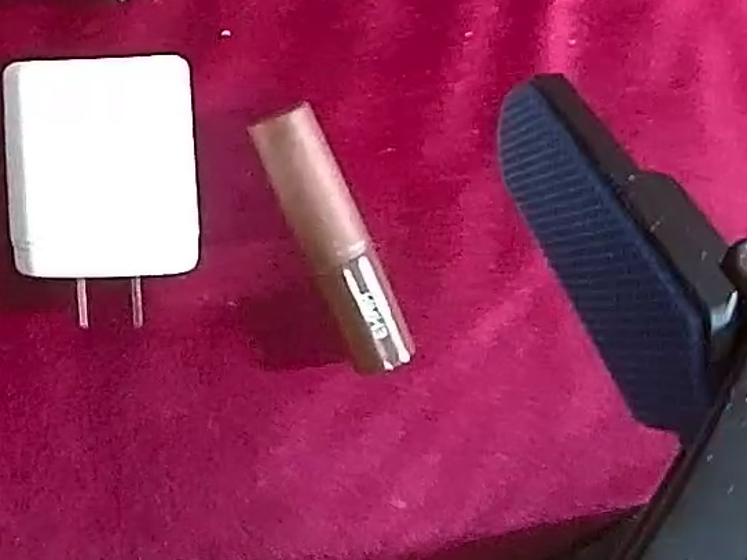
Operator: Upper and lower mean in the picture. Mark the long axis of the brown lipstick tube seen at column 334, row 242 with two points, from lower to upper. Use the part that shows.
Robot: column 390, row 371 and column 278, row 112
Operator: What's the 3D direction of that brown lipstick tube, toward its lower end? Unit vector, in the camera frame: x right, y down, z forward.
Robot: (0.38, 0.88, 0.29)
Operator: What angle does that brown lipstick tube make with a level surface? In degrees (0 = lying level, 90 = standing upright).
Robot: 4°.
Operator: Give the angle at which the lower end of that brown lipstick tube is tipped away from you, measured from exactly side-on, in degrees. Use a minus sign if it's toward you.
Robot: 14
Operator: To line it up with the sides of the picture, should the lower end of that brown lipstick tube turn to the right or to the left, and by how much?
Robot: Turn it 23° left.
